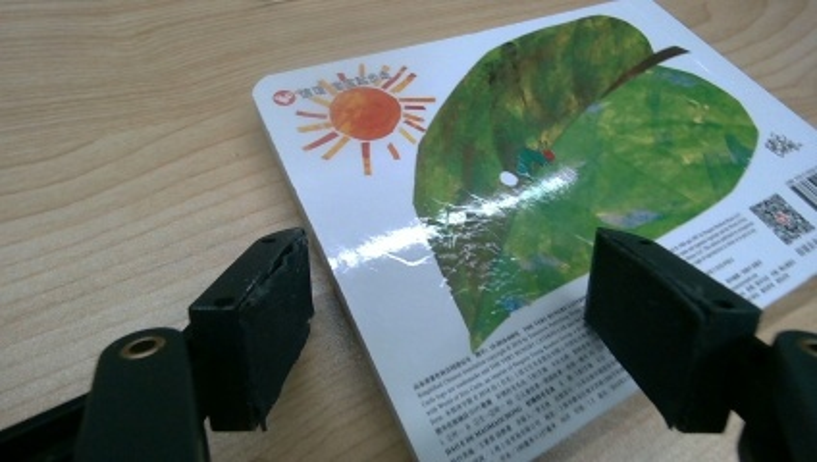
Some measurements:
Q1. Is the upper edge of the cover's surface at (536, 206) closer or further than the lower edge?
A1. further

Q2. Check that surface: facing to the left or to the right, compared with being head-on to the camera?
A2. right

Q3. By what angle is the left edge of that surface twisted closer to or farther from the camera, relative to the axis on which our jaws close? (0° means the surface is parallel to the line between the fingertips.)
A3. 7 degrees closer

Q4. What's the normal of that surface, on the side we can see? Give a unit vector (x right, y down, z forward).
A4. x=0.12, y=-0.46, z=-0.88

